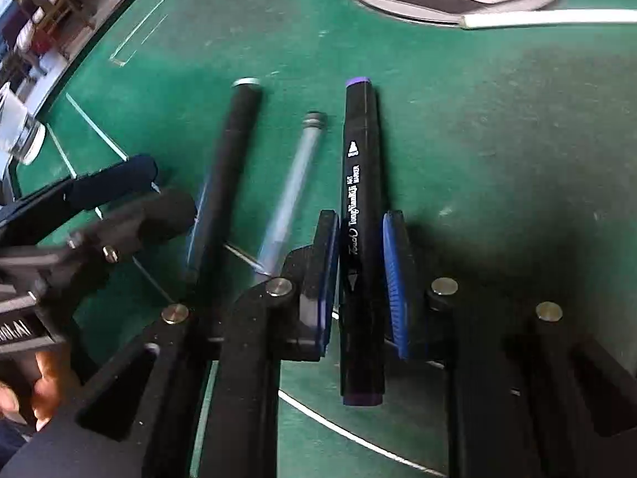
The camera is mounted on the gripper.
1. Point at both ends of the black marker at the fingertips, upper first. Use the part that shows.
(364,78) and (362,406)
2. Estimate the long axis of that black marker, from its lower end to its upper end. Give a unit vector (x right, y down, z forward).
(0.08, -0.92, 0.39)
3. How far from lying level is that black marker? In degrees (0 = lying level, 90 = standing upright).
9 degrees
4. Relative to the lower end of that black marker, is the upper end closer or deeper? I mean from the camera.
deeper
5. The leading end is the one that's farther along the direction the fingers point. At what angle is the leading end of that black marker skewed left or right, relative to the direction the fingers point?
1 degree right
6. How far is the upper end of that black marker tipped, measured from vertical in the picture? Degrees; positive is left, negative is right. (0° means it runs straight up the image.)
0
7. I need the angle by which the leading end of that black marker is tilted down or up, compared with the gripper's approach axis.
34 degrees up
